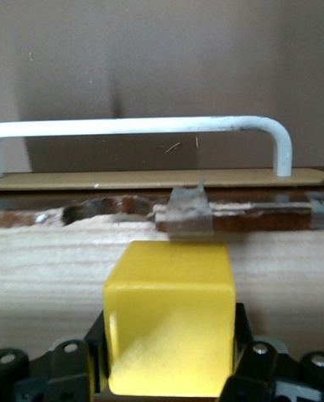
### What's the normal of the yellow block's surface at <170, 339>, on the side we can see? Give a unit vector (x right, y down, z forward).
x=-0.16, y=0.19, z=-0.97

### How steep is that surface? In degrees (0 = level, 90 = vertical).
10°

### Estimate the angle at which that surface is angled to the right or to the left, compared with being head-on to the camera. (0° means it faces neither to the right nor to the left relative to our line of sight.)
to the left by 9°

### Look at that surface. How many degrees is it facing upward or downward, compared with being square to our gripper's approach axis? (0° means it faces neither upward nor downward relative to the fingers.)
downward by 4°

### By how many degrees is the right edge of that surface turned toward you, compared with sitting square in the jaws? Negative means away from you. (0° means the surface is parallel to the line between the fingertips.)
4

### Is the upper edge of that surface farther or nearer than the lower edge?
nearer

